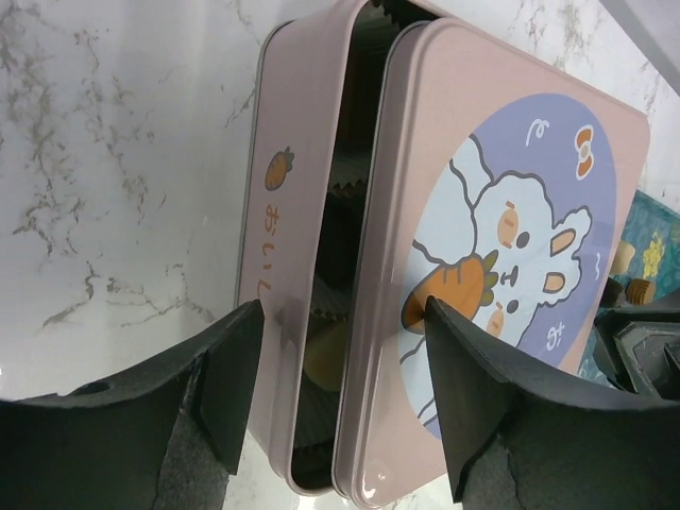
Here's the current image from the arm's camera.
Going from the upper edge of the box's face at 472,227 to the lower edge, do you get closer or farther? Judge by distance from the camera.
Farther
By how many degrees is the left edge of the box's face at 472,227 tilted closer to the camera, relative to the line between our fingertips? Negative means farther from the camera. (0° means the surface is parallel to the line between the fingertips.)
35
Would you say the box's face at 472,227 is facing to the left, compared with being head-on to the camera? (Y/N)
N
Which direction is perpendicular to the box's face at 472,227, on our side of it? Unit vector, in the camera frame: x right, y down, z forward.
x=0.56, y=0.24, z=-0.79
